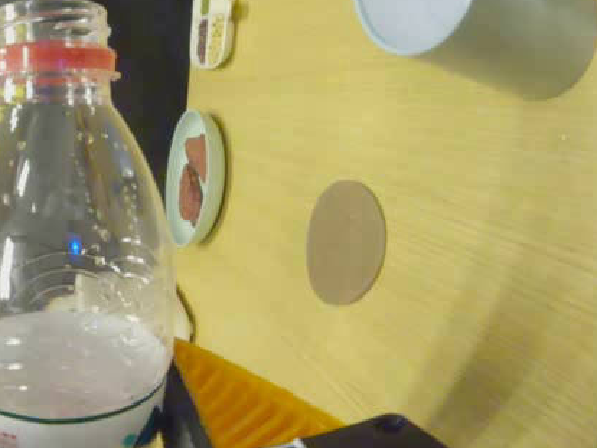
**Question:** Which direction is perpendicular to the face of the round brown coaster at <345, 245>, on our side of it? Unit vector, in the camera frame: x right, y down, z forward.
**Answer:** x=-0.88, y=-0.08, z=-0.47

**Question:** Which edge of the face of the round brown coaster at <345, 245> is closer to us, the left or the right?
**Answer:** right

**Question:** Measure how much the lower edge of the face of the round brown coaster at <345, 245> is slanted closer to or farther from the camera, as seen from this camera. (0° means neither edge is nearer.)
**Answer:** 6 degrees closer

